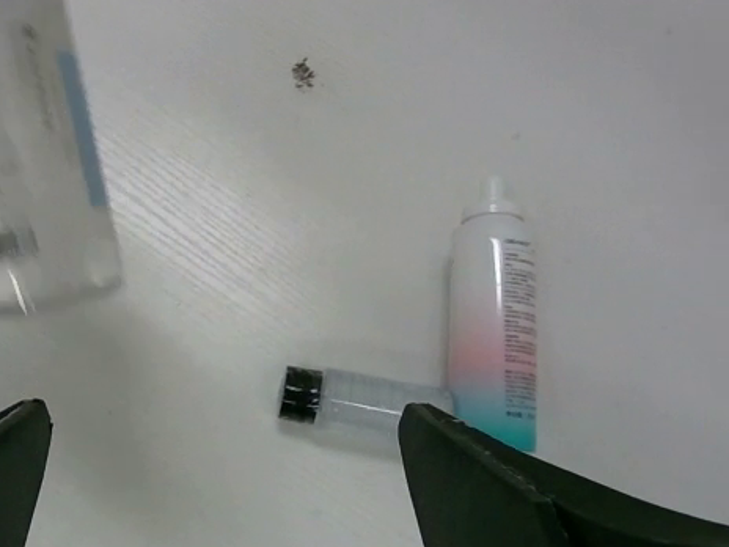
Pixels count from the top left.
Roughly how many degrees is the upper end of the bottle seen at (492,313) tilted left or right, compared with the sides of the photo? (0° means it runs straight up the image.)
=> left by 1°
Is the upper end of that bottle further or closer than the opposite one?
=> further
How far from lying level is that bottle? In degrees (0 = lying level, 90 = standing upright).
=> 2°
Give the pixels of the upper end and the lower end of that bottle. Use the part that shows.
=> (489,177) and (494,448)
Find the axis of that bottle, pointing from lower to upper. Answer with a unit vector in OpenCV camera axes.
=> x=0.02, y=-0.95, z=0.32
